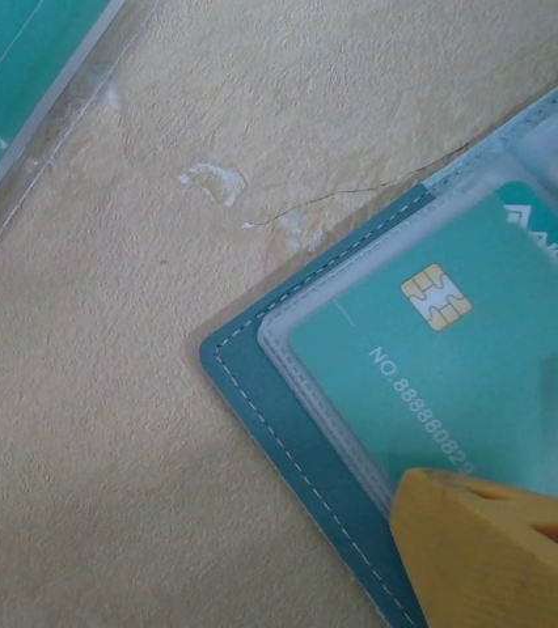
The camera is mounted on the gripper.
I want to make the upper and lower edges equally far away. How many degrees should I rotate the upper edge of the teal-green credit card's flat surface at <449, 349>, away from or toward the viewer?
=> Turn it 5 deg toward the viewer
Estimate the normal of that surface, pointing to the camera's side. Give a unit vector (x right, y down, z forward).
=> [0.02, -0.15, -0.99]
